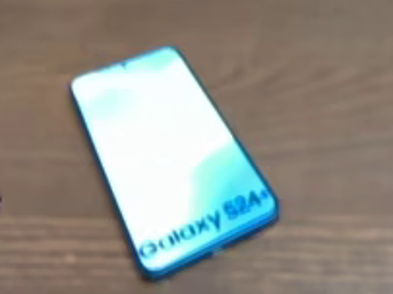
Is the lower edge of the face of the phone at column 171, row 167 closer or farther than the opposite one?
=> Closer.
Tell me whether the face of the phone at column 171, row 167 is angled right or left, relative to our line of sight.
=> Left.
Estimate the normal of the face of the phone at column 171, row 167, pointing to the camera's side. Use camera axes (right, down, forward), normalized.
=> (-0.12, -0.68, -0.73)
